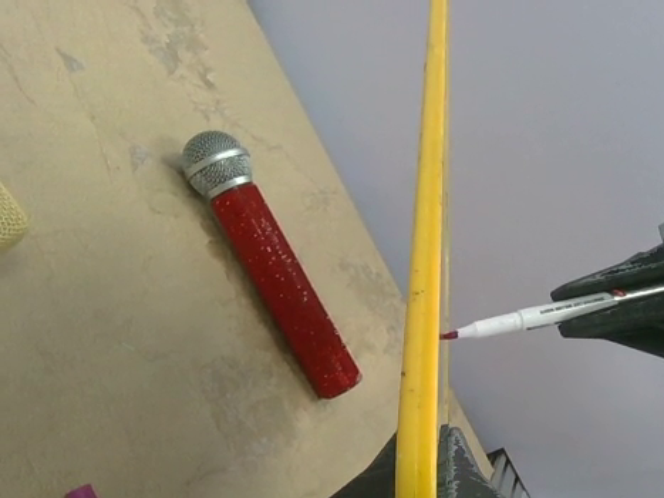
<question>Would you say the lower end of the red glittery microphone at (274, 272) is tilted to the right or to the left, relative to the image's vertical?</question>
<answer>right</answer>
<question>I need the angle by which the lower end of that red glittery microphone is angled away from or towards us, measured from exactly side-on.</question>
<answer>towards by 3 deg</answer>
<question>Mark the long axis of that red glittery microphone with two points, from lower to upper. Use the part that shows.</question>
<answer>(342, 393) and (196, 135)</answer>
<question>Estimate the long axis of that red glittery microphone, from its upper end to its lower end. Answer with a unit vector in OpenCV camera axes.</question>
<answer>(0.46, 0.89, -0.04)</answer>
